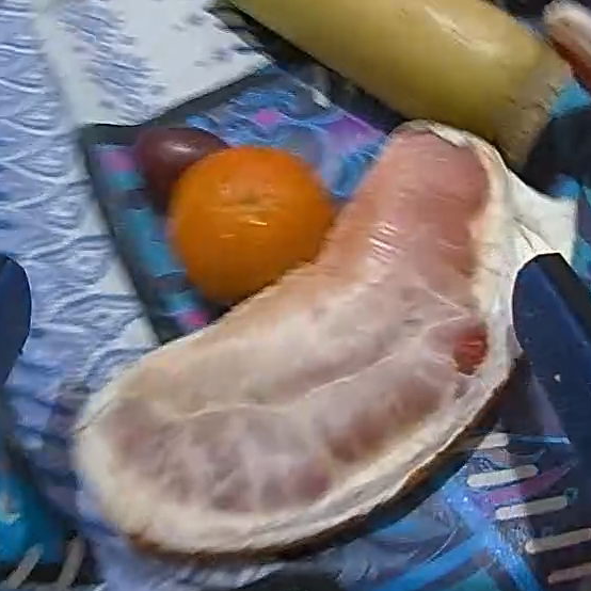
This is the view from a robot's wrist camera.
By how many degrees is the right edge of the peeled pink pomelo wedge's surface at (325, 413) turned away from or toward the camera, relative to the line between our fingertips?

1° away from the camera

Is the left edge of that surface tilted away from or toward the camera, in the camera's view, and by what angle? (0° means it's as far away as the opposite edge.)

6° toward the camera

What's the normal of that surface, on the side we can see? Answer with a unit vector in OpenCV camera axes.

(0.06, -0.09, -0.99)

